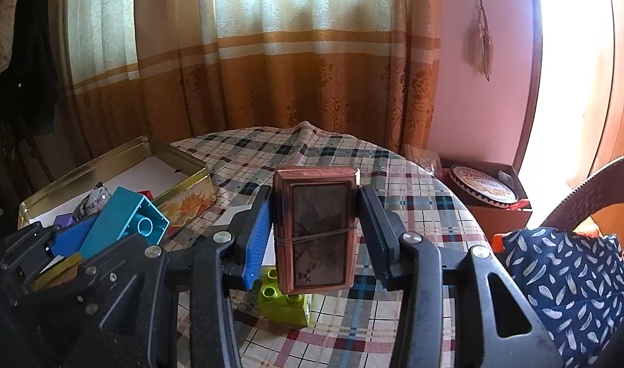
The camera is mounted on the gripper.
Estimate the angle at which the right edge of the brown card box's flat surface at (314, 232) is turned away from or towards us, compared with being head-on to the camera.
Away by 8 degrees
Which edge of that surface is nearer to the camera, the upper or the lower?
Upper
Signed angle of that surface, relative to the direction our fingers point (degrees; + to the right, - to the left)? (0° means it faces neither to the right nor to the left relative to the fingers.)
7
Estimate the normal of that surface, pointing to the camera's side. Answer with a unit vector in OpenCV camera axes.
(0.11, 0.22, -0.97)
